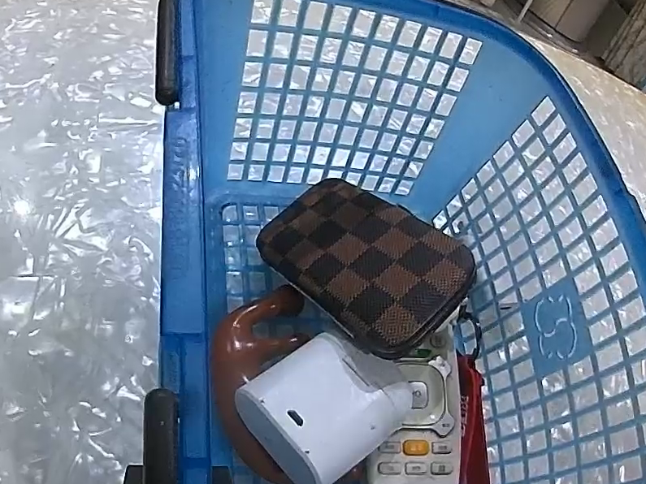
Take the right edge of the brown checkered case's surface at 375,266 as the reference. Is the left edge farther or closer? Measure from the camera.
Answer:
farther
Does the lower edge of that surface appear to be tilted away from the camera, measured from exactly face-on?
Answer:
no
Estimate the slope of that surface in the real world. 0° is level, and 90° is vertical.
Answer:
32 degrees
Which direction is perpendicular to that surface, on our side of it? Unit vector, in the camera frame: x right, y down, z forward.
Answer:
(-0.24, -0.64, -0.73)
